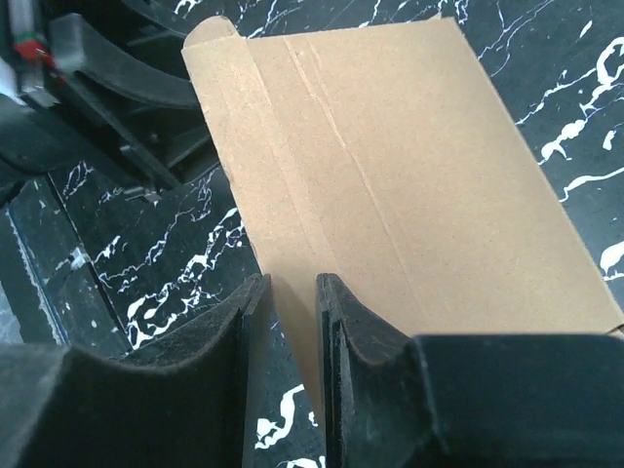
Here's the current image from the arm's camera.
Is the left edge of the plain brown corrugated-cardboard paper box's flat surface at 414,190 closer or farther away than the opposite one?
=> closer
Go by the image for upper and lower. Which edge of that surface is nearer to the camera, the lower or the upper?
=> the lower edge
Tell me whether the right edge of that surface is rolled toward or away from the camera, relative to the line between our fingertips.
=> away from the camera
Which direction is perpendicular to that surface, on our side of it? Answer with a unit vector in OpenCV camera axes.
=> (0.26, -0.32, -0.91)
